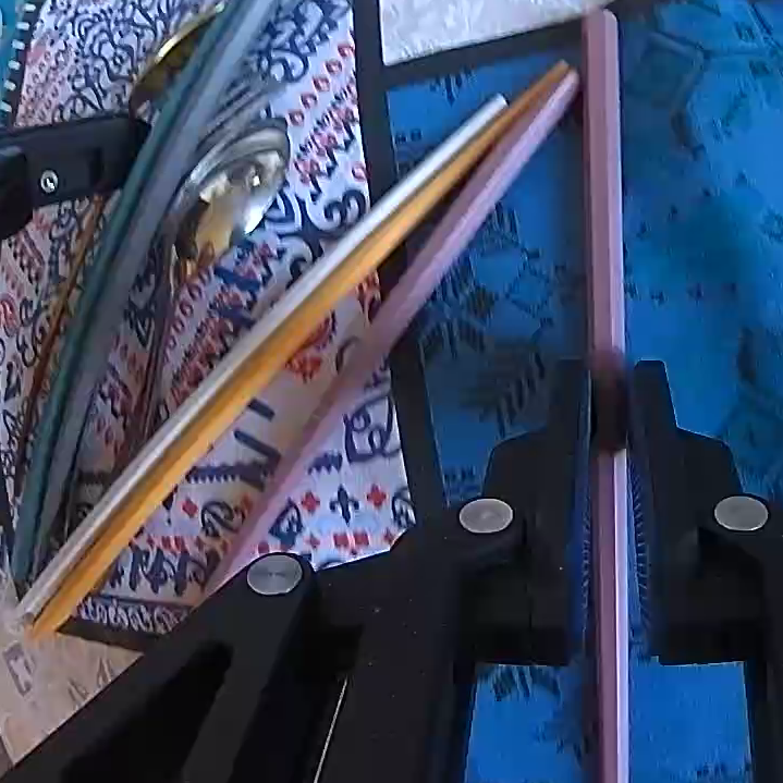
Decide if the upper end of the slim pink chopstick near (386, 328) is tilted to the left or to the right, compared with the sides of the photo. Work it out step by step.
Ends: upper (572, 71); lower (217, 590)
Result: To the right
